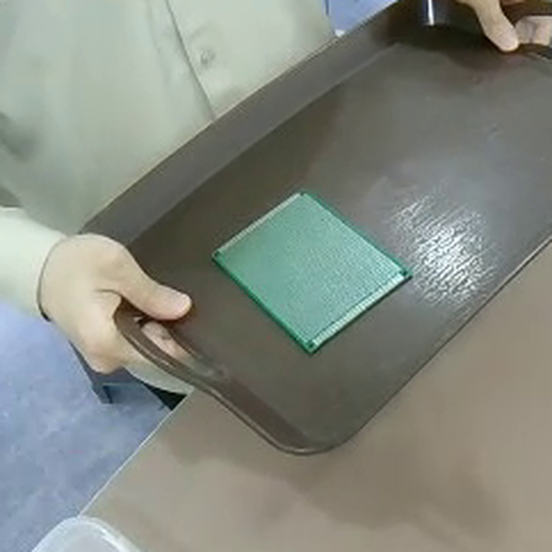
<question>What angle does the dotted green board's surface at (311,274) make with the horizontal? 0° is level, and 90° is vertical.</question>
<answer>4°</answer>
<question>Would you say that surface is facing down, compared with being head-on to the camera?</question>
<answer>no</answer>
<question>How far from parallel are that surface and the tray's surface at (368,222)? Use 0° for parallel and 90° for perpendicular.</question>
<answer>1°</answer>
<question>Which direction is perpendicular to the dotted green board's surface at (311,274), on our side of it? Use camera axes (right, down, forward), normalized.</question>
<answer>(-0.28, -0.64, -0.72)</answer>
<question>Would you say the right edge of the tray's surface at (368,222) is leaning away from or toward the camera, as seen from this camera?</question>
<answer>toward</answer>
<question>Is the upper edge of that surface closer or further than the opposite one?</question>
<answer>further</answer>
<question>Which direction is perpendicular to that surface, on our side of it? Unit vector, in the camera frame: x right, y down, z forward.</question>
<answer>(-0.29, -0.64, -0.71)</answer>
